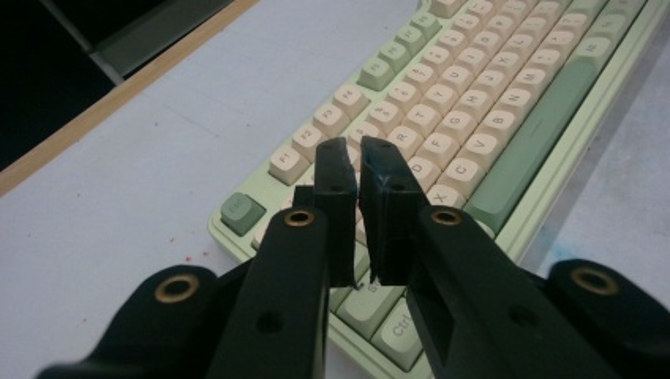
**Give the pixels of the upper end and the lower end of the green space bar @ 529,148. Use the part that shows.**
589,60 and 478,223

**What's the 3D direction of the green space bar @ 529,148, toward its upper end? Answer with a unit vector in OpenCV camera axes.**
[0.64, -0.71, 0.31]

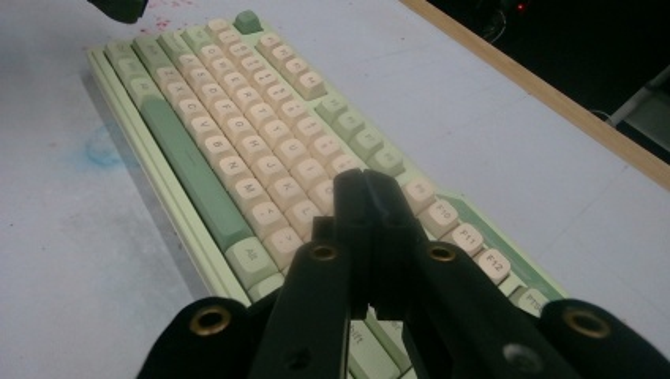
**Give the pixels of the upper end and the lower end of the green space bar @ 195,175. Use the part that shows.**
148,100 and 239,244

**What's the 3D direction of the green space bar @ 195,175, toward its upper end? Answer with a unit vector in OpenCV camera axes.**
[-0.60, -0.70, 0.40]

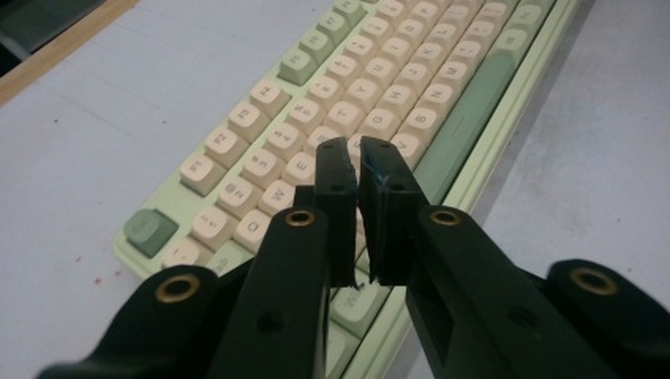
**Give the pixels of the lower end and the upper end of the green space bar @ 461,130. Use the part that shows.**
421,197 and 507,53

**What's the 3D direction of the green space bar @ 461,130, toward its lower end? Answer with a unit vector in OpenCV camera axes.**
[-0.55, 0.77, -0.34]

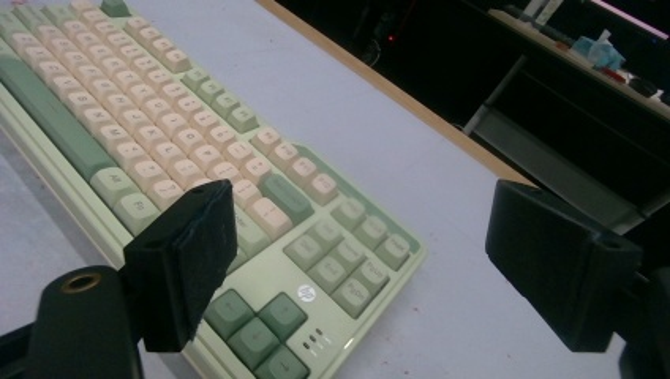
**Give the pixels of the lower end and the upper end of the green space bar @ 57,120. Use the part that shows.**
101,173 and 1,57

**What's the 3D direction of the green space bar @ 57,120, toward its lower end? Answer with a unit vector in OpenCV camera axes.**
[0.72, 0.64, -0.28]

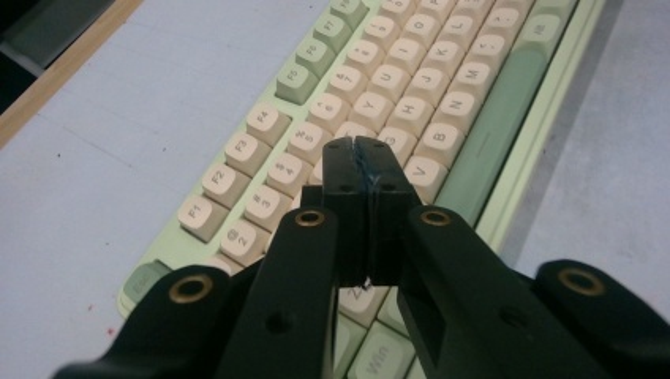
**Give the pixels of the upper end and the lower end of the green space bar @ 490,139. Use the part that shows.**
534,49 and 453,216

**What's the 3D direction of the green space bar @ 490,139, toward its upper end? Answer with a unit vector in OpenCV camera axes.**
[0.50, -0.82, 0.26]

